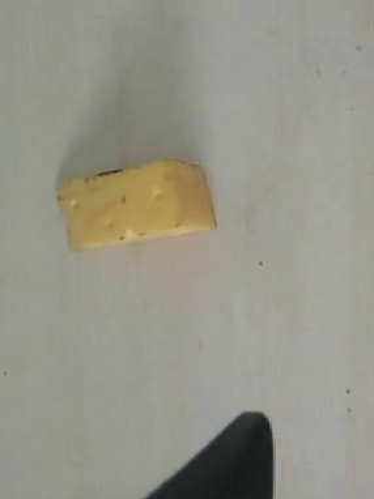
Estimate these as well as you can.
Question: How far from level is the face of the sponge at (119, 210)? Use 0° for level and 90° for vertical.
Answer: 40 degrees

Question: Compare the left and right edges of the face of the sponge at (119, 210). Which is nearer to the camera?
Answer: Right

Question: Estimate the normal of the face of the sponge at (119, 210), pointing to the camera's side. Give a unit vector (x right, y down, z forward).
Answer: [-0.65, 0.07, -0.76]

